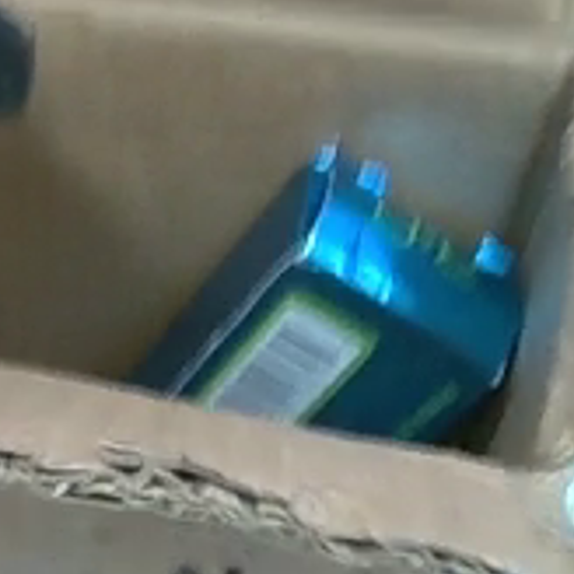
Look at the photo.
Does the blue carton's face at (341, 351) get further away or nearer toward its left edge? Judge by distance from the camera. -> Further away
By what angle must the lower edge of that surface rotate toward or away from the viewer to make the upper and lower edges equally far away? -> Turn it 34 degrees toward the viewer
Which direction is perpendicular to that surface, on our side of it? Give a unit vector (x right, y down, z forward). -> [-0.18, 0.51, -0.84]
